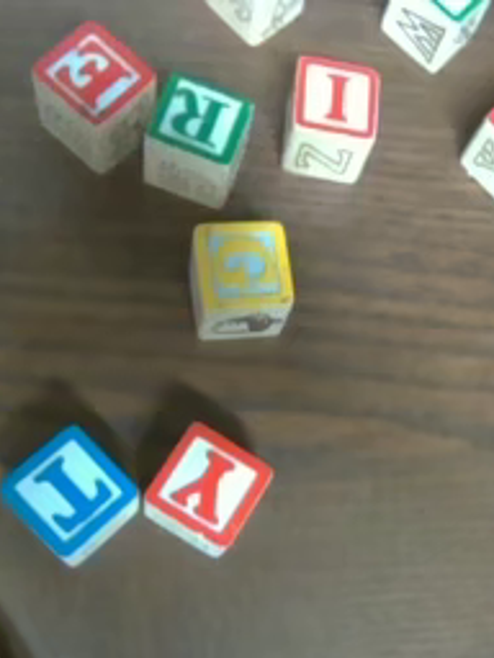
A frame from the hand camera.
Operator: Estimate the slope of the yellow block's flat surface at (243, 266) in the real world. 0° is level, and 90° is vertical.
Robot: 1 deg.
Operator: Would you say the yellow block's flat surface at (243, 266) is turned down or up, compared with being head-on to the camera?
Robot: Up.
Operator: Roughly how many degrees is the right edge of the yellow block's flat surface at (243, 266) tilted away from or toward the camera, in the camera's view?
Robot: Away by 7 deg.
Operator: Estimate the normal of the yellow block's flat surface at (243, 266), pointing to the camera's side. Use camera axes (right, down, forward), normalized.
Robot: x=0.11, y=-0.33, z=-0.94
